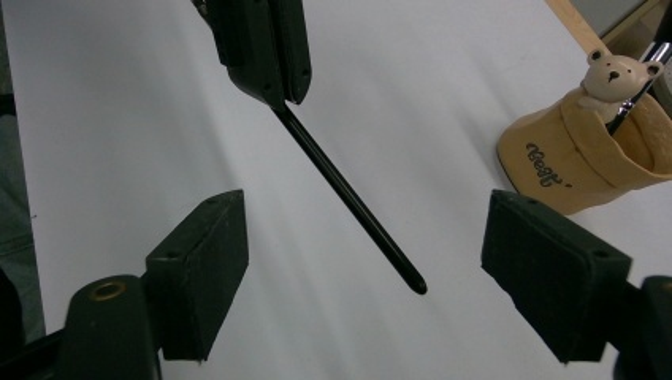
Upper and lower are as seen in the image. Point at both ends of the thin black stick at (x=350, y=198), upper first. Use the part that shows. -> (x=278, y=105) and (x=423, y=293)
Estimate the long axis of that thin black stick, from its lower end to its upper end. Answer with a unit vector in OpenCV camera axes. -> [-0.59, -0.78, 0.20]
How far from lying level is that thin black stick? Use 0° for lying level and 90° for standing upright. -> 1 degree
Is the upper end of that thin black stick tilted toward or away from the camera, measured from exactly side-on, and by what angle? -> away by 10 degrees
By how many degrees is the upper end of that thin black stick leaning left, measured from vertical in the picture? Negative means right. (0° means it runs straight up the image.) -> 38
